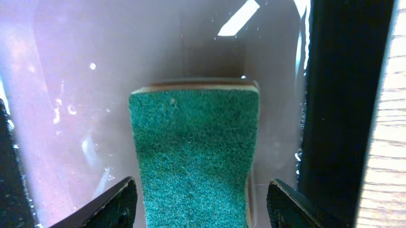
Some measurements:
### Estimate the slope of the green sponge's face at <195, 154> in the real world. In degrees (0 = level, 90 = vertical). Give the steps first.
Normal (right, down, forward): (-0.08, 0.26, -0.96)
Up: (-0.05, 0.24, -0.97)
Result: 2 deg

